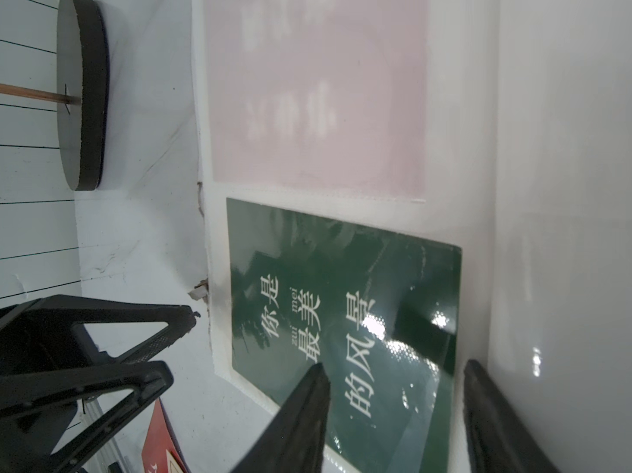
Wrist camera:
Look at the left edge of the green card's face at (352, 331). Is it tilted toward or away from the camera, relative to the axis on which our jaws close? away
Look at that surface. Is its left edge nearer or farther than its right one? farther
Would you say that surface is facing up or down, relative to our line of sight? down
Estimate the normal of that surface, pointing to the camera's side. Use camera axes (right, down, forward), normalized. [-0.75, 0.14, -0.64]
